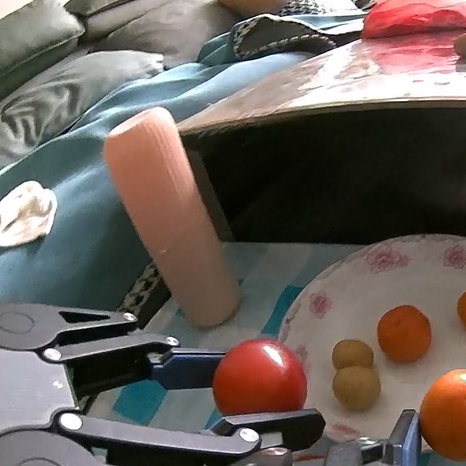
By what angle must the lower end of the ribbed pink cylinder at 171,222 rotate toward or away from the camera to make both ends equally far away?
turn it toward the camera by 24°
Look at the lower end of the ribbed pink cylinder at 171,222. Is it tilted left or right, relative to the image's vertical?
right
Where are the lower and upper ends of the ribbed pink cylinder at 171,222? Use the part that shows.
221,324 and 133,116
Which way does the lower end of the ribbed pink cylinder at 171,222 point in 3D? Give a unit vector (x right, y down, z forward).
(0.34, 0.82, 0.46)
